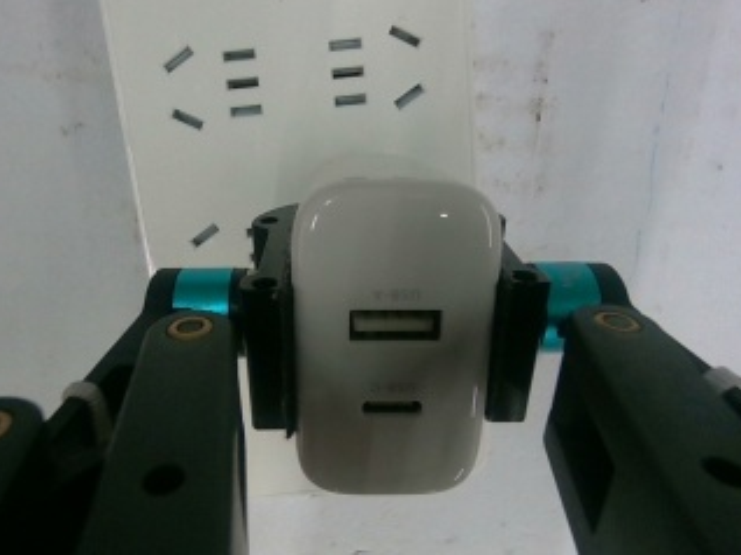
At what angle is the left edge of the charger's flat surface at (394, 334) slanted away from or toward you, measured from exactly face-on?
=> 6° toward.
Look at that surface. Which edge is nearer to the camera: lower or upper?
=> Upper.
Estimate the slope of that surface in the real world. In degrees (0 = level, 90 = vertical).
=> 3°.
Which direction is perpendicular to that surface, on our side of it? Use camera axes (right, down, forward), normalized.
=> [0.06, 0.25, -0.97]
